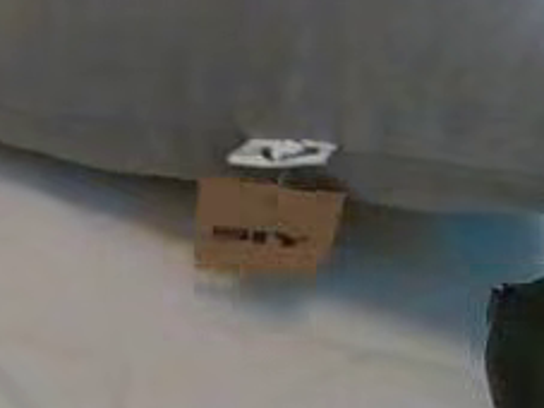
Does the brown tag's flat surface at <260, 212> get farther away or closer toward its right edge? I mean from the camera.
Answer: closer
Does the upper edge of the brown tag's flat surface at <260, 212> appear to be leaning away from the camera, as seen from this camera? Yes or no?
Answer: no
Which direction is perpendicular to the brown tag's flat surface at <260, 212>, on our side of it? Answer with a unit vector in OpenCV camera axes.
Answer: x=-0.16, y=0.69, z=-0.70
